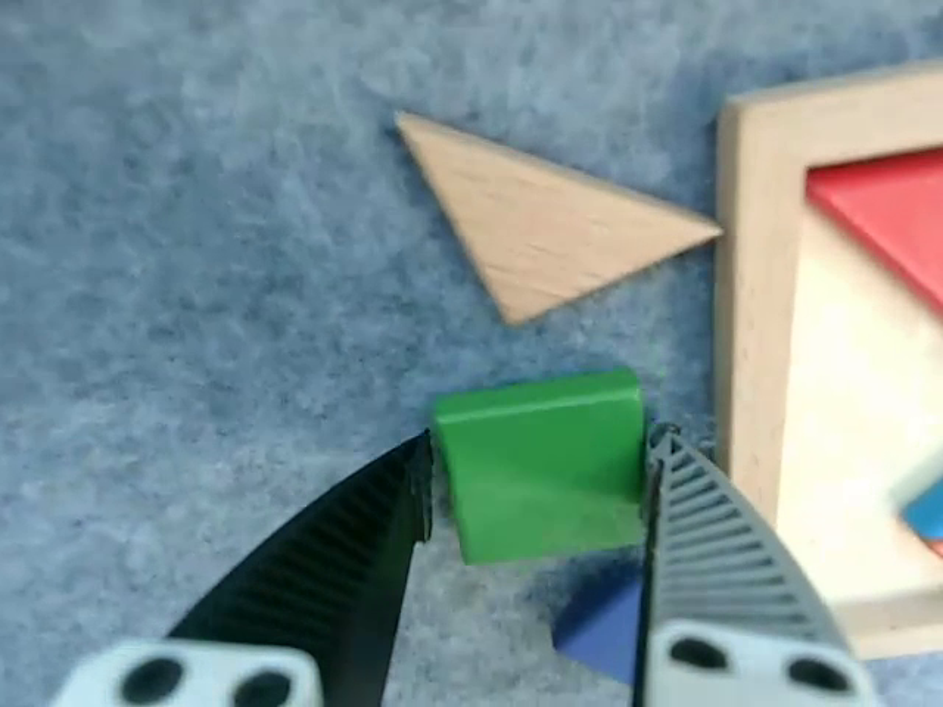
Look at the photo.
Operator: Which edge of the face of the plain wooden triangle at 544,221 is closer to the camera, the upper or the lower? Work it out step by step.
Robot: Normal (right, down, forward): x=0.04, y=0.47, z=-0.88
Result: The upper edge.
